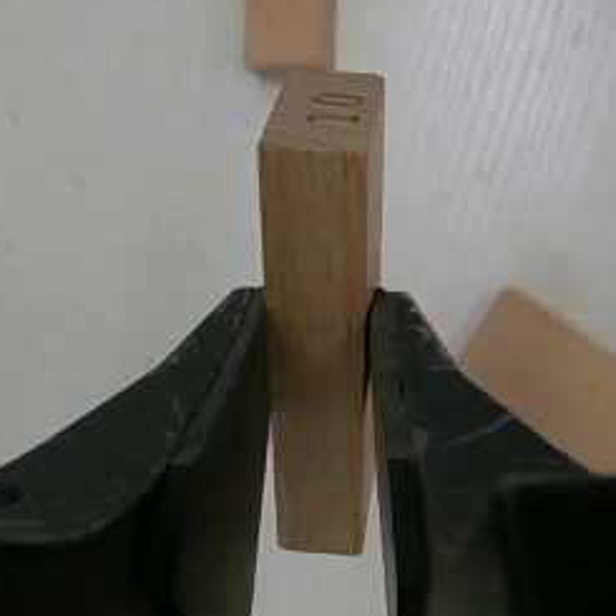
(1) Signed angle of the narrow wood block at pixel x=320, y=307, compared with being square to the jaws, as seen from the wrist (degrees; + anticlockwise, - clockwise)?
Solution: -1
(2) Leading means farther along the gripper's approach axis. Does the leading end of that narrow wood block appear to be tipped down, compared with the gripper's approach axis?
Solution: No
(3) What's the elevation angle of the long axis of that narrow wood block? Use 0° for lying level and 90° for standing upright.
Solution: 30 deg
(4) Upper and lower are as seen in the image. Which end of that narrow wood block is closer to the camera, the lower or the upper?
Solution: The upper end
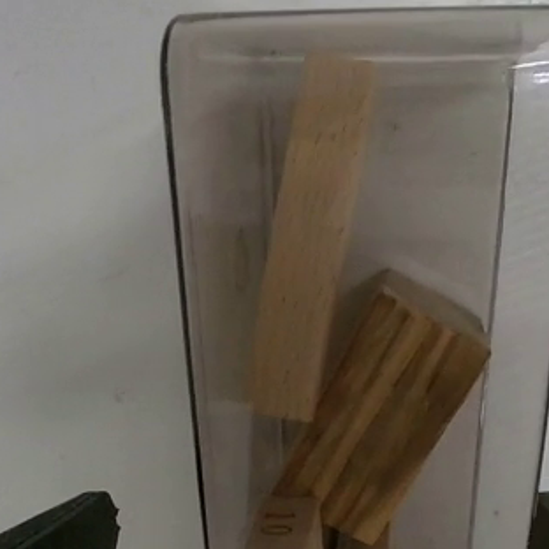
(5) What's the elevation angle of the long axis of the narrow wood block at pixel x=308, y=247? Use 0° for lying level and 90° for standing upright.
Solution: 9 deg
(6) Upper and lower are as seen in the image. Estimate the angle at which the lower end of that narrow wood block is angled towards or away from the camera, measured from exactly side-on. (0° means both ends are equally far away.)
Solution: 2 deg away from the camera
